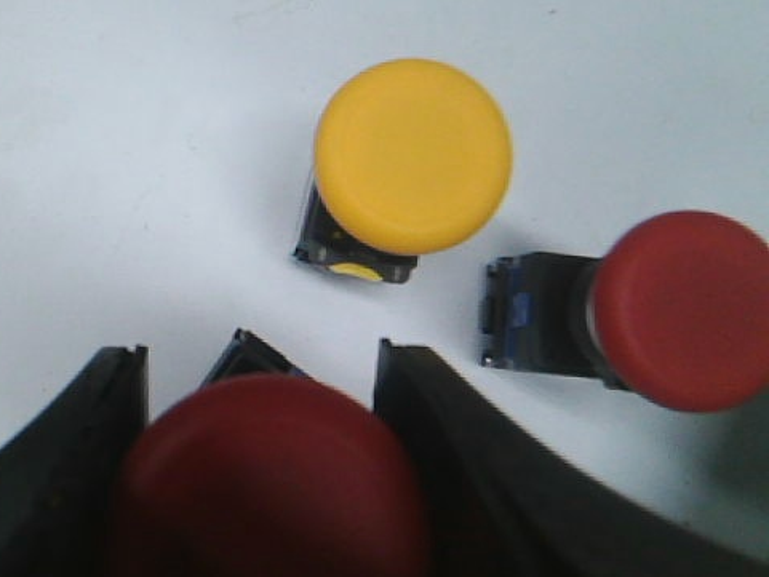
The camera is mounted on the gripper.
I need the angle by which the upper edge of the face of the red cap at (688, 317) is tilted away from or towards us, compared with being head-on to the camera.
1 degree away from us

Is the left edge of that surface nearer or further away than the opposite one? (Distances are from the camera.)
nearer

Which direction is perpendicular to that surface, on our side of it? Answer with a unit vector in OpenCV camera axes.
[0.16, -0.04, -0.99]

